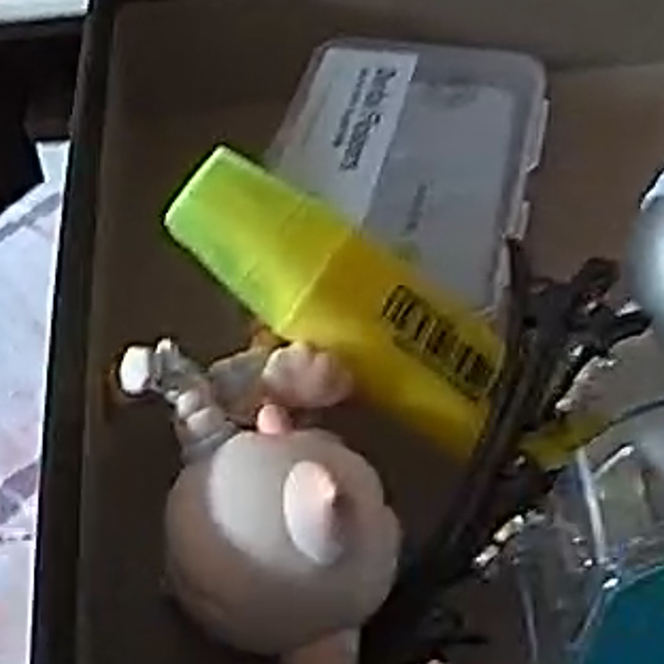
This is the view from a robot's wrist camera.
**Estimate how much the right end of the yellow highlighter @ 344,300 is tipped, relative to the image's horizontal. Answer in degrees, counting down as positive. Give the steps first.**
Ends: right 504,419; left 186,178
Result: 37

